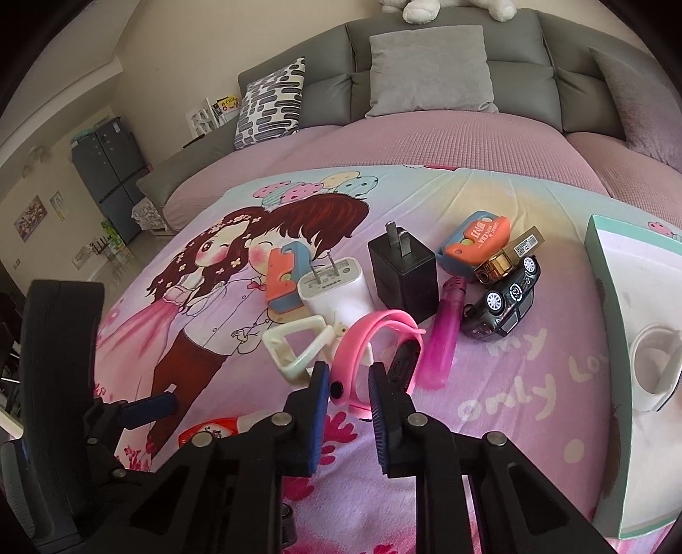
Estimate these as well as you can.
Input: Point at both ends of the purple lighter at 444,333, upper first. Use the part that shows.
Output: 456,276 and 429,390
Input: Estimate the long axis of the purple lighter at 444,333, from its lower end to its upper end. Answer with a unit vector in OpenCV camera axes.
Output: x=0.39, y=-0.76, z=0.53
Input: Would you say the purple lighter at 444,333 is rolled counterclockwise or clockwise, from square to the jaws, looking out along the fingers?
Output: clockwise
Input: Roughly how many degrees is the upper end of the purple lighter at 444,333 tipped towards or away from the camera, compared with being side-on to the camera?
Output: away by 29°
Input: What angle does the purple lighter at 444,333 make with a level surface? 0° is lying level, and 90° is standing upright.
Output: 4°
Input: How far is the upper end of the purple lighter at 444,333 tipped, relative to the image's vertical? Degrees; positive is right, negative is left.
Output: 13
